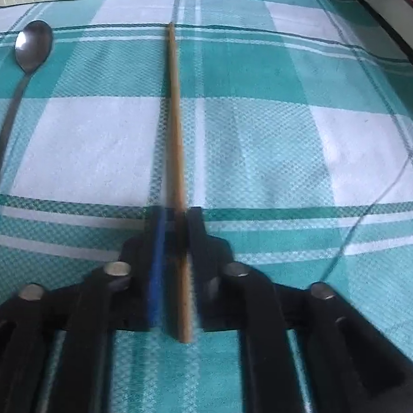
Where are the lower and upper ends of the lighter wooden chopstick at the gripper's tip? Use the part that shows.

[185, 342] and [171, 23]

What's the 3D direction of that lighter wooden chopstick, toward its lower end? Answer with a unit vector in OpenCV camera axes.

[0.09, 0.90, -0.43]

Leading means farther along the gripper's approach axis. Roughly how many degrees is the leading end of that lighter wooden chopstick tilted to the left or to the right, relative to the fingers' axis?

2° to the left

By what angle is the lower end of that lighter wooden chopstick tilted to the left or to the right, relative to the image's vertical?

2° to the right

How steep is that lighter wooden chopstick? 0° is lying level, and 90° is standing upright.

2°

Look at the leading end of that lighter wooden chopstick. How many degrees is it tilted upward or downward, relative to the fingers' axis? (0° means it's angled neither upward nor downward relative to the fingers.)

36° upward

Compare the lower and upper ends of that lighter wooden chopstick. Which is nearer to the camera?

the lower end

